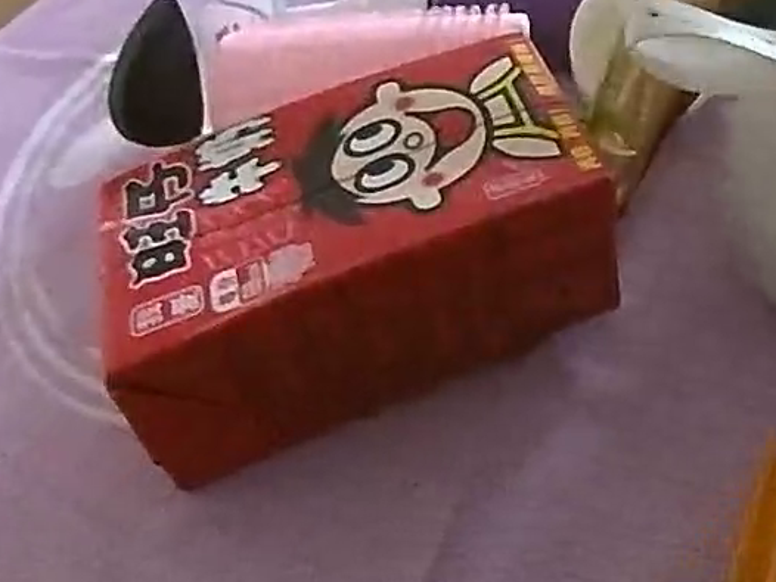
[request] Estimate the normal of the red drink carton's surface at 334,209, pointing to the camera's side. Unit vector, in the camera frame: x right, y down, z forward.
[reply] [-0.20, -0.66, -0.73]
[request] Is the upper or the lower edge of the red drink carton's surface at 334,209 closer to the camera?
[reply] The lower edge
